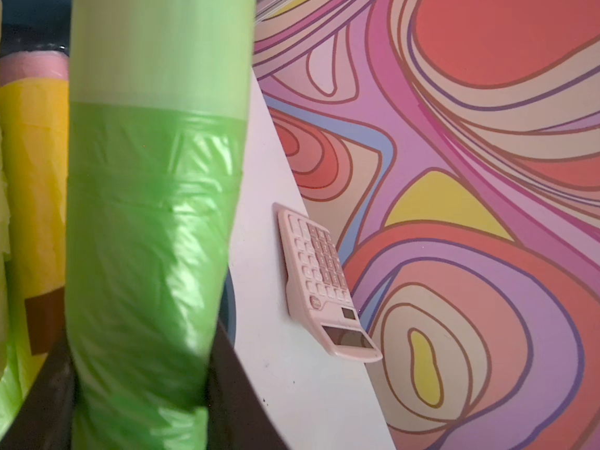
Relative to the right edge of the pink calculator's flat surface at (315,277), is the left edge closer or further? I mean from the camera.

closer

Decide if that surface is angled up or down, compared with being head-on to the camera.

up

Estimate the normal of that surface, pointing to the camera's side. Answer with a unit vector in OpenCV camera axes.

x=0.86, y=-0.33, z=-0.40

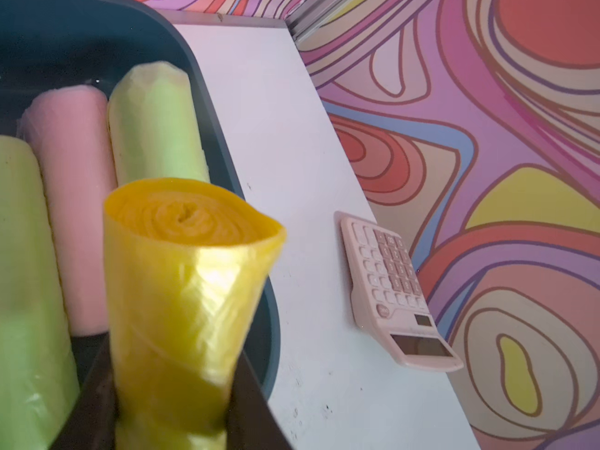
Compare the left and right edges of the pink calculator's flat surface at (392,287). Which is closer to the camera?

the left edge

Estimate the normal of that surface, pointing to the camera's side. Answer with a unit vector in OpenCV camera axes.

x=0.76, y=-0.33, z=-0.56

